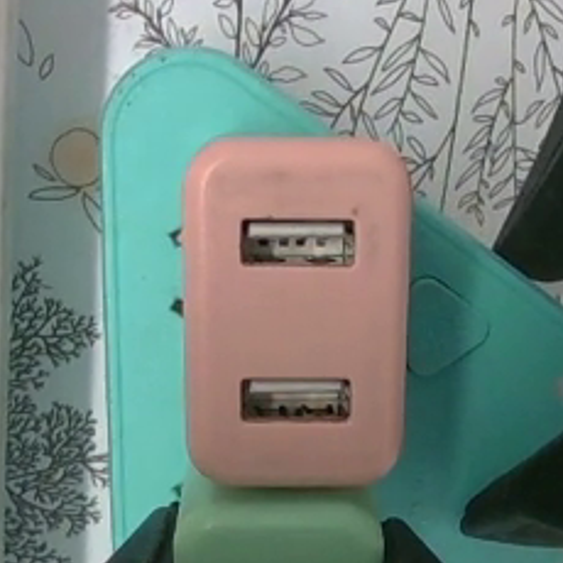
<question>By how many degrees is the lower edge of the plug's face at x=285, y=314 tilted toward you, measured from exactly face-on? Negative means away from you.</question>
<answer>-8</answer>
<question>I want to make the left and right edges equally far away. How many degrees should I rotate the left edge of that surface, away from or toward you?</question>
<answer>turn it away from me by 2 degrees</answer>
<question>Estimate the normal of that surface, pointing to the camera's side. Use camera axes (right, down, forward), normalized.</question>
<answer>[0.03, 0.10, -0.99]</answer>
